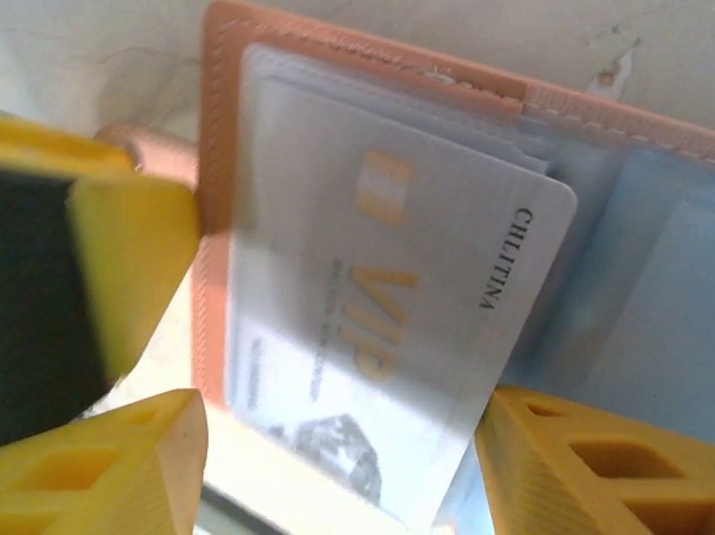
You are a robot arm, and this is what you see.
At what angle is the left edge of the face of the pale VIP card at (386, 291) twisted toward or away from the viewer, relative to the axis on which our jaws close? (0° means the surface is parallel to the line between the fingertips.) Away by 30 deg
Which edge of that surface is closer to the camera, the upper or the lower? Upper
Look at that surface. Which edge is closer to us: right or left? Right
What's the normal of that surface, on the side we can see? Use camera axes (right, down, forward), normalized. (-0.46, 0.35, -0.82)
